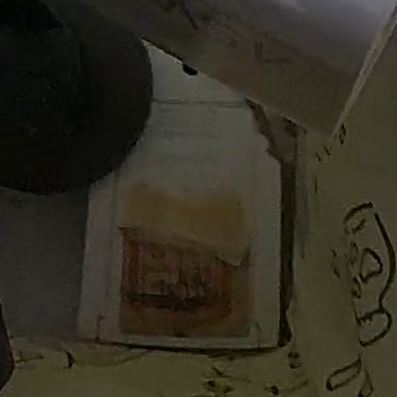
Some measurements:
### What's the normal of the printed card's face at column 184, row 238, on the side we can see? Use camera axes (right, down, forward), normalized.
(0.02, -0.08, -1.00)

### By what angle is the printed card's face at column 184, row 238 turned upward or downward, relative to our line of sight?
Up by 1°.

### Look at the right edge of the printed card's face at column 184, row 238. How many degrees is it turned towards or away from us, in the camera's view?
0°.

